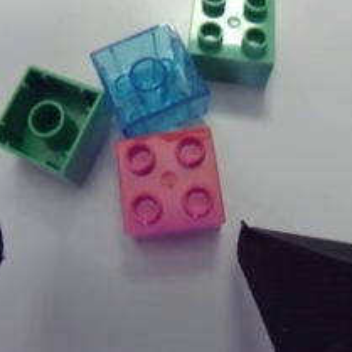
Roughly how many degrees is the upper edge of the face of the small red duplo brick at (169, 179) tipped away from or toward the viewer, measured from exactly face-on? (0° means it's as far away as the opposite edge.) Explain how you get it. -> Normal (right, down, forward): (-0.04, -0.21, -0.98)
Result: Away from the viewer by 11 deg
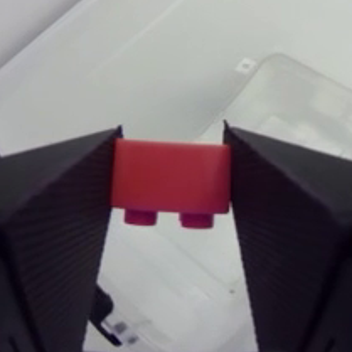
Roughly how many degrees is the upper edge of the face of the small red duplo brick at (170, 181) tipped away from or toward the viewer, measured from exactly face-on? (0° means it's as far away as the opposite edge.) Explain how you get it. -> Normal (right, down, forward): (-0.01, 0.08, -1.00)
Result: Toward the viewer by 5 deg
